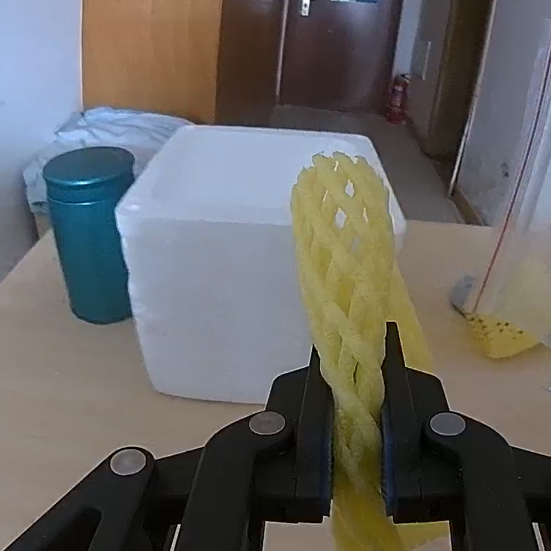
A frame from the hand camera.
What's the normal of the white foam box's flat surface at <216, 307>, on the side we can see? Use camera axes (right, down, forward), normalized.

(-0.05, 0.57, -0.82)

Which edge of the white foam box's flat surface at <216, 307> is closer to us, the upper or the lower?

The upper edge.

